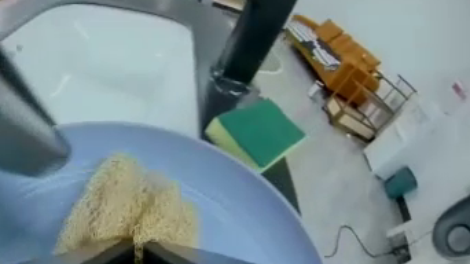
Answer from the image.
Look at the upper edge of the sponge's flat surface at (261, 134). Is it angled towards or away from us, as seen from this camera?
away from us

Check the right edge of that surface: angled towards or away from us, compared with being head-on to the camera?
away from us

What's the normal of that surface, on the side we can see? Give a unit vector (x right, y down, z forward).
(0.44, -0.64, -0.63)

